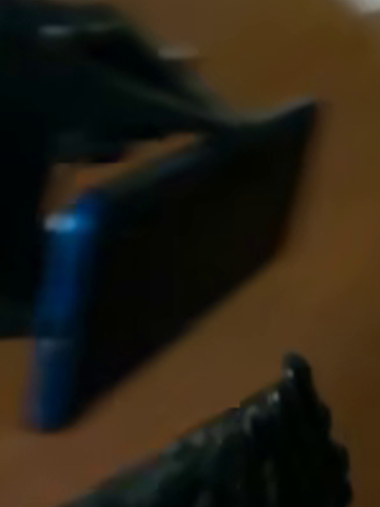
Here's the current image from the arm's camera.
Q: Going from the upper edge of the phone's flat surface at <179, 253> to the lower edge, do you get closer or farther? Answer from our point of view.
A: farther
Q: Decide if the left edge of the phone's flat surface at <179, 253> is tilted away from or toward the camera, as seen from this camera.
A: toward
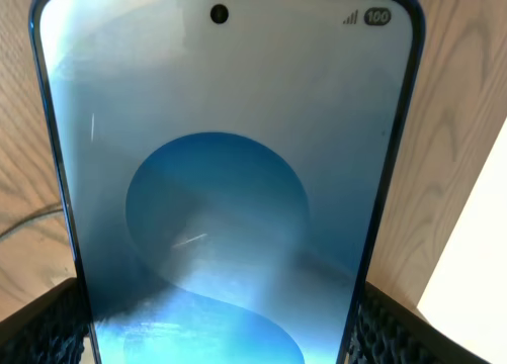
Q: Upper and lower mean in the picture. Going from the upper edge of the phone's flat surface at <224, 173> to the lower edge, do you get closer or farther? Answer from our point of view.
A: farther
